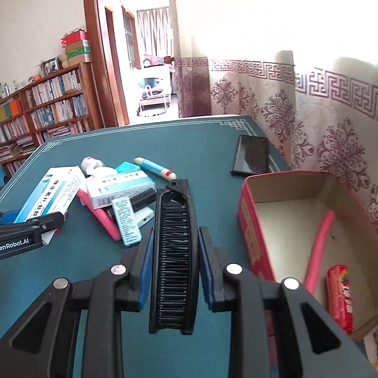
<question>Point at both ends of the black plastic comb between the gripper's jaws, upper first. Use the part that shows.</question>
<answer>(177, 179) and (172, 334)</answer>
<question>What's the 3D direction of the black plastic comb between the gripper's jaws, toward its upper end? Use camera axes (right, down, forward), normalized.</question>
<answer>(-0.02, -0.77, 0.64)</answer>
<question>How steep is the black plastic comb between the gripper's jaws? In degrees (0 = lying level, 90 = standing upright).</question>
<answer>10 deg</answer>
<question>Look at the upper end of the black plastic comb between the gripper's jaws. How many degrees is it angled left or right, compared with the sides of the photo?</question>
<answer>right by 2 deg</answer>
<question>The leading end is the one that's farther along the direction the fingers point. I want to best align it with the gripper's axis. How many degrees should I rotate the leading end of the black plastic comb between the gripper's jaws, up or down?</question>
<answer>turn it down by 34 deg</answer>
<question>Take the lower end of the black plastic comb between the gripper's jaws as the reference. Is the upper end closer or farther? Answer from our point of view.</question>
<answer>farther</answer>
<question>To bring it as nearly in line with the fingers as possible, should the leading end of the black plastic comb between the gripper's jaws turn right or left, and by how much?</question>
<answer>turn it left by 2 deg</answer>
